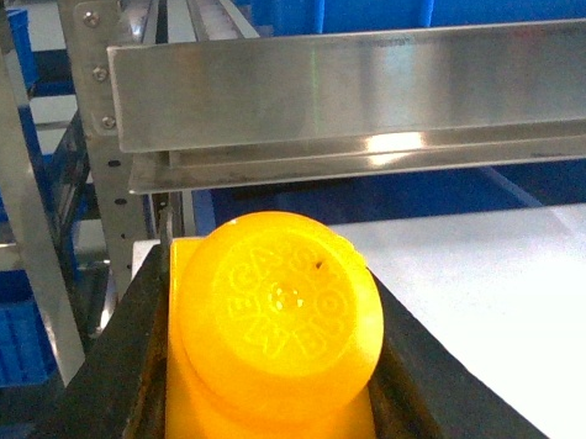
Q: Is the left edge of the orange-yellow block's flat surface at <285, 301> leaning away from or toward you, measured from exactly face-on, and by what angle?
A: toward me by 8 degrees
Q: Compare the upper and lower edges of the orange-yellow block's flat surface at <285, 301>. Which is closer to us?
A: the lower edge
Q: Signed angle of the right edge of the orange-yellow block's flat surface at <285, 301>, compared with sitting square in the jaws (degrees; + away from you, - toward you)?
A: 1
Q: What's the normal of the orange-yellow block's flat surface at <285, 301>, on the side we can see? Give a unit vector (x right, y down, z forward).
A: x=0.15, y=-0.48, z=-0.86
